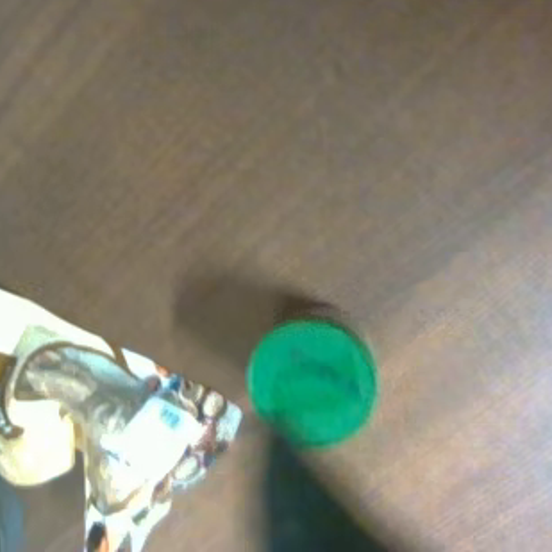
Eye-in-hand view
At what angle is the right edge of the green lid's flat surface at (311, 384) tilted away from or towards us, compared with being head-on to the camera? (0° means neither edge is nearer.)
Towards us by 4 deg.
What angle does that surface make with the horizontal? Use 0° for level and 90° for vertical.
1 deg.
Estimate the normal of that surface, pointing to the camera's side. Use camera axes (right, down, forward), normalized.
(-0.11, 0.05, -0.99)
